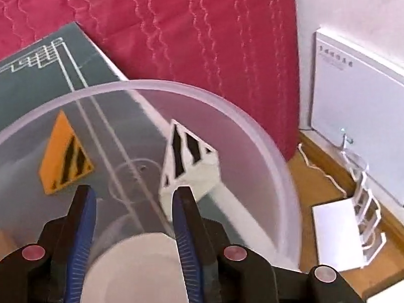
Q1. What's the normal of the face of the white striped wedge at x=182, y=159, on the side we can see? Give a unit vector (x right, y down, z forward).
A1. (-0.11, -0.63, -0.77)

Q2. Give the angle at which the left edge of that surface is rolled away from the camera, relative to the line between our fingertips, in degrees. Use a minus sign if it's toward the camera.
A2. 16

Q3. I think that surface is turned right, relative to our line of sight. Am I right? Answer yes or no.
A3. No

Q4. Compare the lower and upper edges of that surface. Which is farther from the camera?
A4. The upper edge

